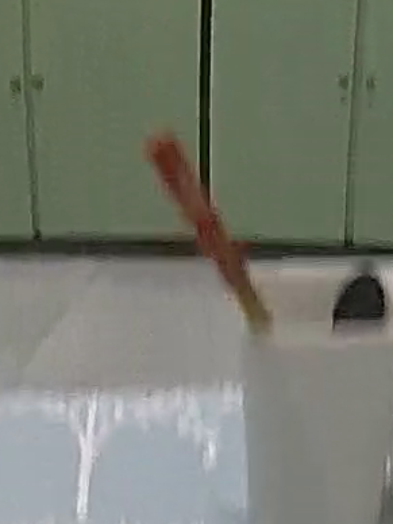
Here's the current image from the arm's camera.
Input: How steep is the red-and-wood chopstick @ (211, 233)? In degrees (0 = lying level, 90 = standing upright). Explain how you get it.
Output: Ends: upper (155, 135); lower (268, 330)
Axis, lower to upper (right, down, forward): x=-0.44, y=-0.71, z=-0.55
Up: x=-0.03, y=-0.93, z=-0.36
Result: 61°
